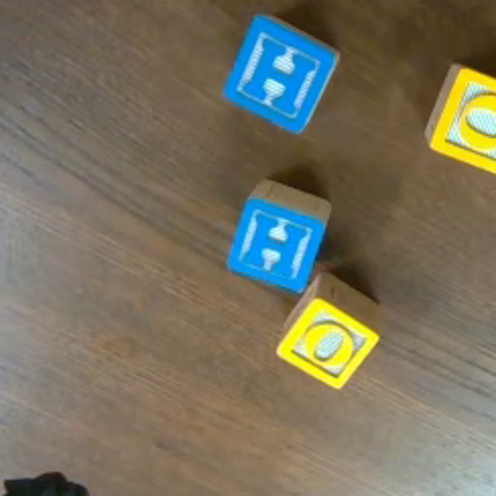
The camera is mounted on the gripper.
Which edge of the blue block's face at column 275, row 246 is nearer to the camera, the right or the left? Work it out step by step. Normal (right, down, forward): (-0.21, 0.31, -0.93)
Result: Right.
